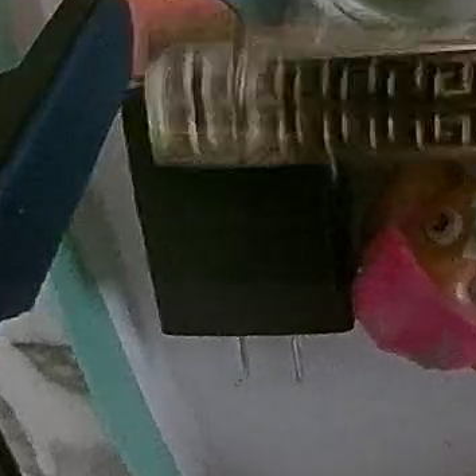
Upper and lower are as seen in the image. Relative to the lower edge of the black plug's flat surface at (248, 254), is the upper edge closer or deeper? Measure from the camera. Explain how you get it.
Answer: Normal (right, down, forward): [-0.20, 0.31, -0.93]
Result: Closer
